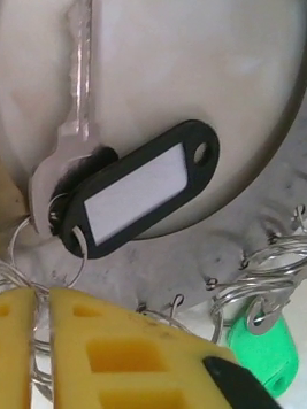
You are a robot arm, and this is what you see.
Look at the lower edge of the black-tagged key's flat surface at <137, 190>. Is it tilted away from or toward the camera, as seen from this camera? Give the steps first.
Normal (right, down, forward): [0.59, 0.39, -0.71]
Result: away
